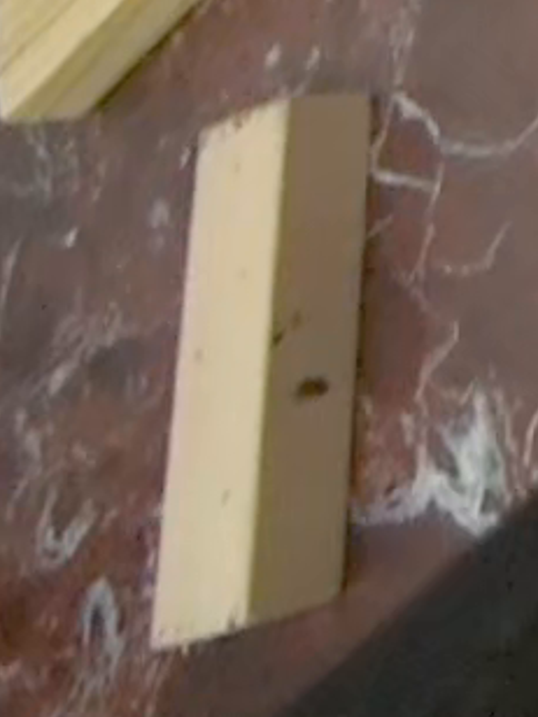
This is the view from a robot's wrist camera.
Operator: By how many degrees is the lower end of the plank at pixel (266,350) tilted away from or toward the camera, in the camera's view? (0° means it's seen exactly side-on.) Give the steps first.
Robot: Ends: lower (251,626); upper (280,98)
Axis, upper to lower (right, down, forward): (0.10, 0.99, -0.07)
Result: 4 deg toward
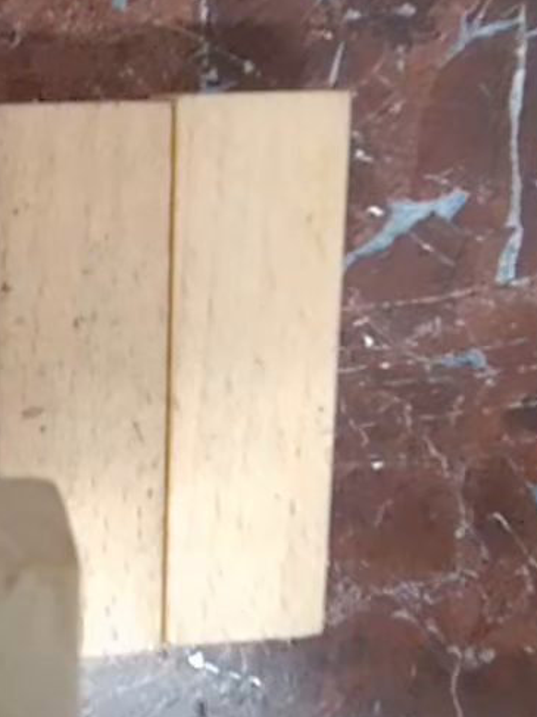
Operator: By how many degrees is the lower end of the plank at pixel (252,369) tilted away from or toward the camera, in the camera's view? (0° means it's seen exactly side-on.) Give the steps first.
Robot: Ends: lower (244,652); upper (259,92)
Axis, upper to lower (right, down, forward): (-0.04, 0.97, 0.25)
Result: 16 deg away
